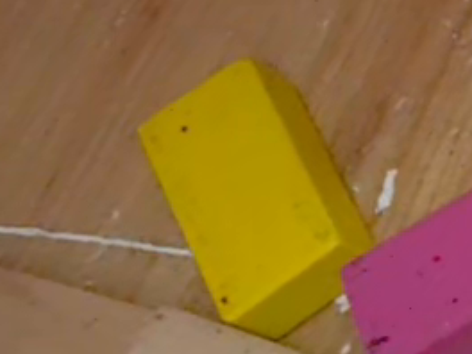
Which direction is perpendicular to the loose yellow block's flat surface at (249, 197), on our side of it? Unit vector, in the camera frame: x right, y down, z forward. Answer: x=-0.67, y=-0.38, z=-0.64
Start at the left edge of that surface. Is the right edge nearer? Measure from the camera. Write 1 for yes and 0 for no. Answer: 1
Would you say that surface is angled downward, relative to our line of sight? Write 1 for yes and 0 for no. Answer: 0
